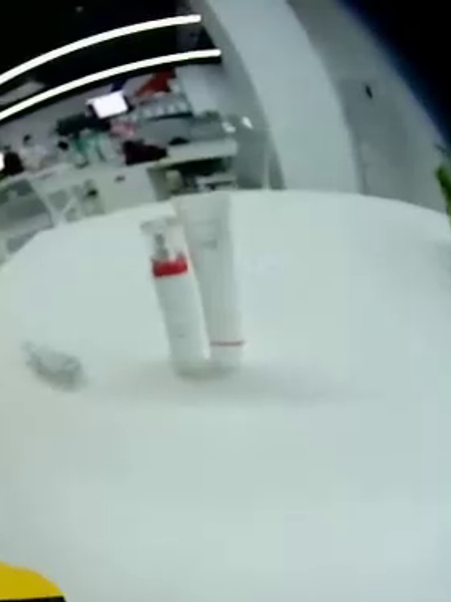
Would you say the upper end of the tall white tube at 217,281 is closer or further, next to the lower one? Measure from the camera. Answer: Closer.
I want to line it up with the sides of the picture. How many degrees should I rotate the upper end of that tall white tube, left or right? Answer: Turn it right by 10 deg.
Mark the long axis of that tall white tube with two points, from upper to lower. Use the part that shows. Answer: 196,194 and 228,370
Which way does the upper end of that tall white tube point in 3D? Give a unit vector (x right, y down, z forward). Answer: [-0.10, -0.87, -0.48]
